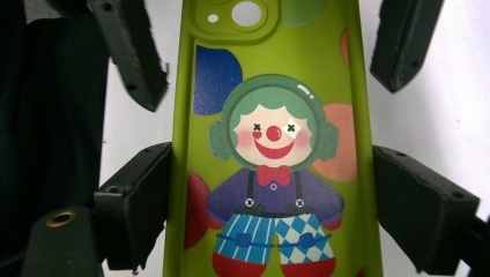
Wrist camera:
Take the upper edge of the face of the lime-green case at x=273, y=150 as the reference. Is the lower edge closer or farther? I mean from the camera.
closer

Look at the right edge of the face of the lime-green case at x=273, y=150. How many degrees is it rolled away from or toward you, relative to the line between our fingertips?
toward by 1 degree

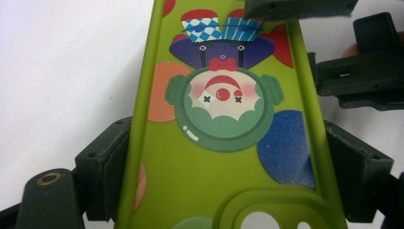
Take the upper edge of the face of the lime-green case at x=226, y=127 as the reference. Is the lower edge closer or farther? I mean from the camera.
closer

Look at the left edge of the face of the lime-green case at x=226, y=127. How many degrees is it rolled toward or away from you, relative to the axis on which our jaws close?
away by 2 degrees

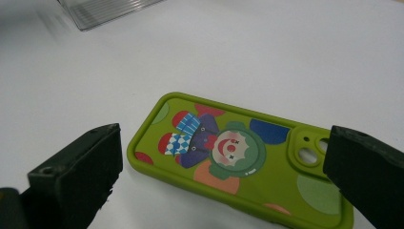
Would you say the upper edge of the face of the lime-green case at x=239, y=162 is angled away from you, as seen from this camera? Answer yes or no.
yes

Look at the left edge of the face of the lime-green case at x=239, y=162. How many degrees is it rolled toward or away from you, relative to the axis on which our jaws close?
away by 4 degrees

